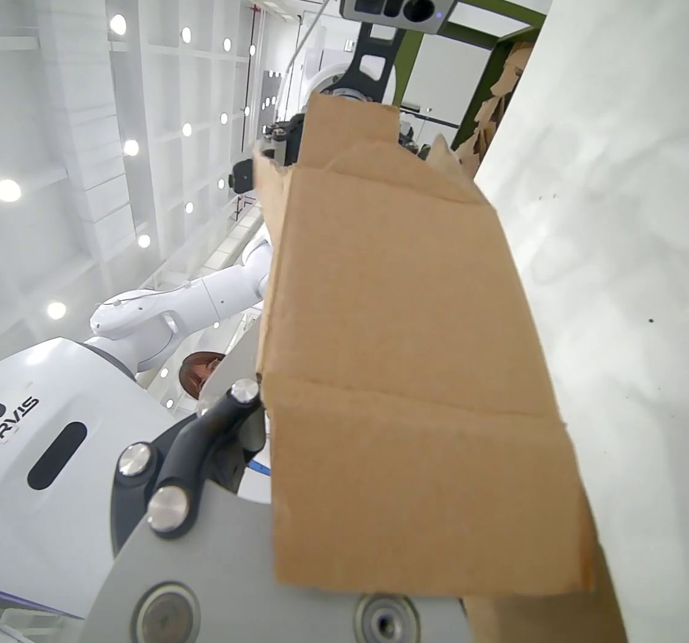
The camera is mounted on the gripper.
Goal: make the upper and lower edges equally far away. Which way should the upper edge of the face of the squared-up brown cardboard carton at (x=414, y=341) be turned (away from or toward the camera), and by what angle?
Turn it 26° toward the camera
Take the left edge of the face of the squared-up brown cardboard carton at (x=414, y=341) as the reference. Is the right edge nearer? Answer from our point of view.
No
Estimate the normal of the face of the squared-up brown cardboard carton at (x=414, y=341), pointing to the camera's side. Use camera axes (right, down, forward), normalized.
[0.17, -0.47, -0.87]
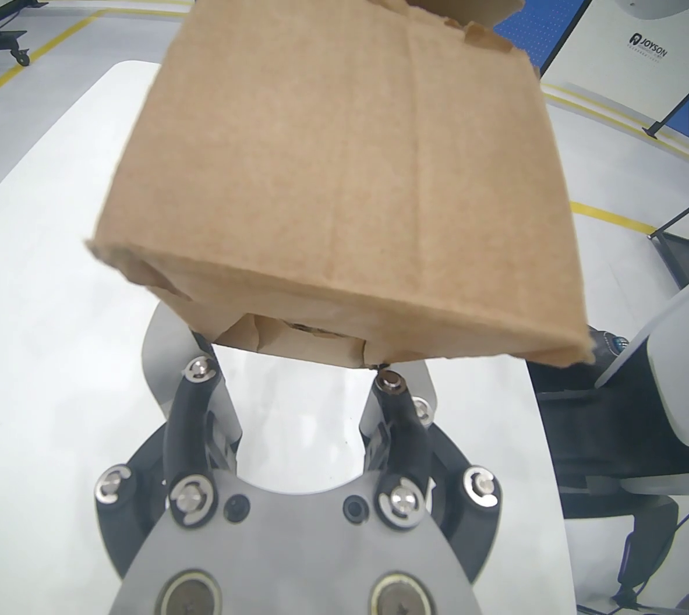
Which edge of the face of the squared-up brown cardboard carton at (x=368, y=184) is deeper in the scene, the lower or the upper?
Upper
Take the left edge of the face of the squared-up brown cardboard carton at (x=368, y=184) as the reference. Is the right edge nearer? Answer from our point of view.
No
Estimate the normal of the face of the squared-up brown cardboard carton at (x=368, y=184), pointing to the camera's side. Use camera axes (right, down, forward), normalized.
[0.25, -0.24, -0.94]
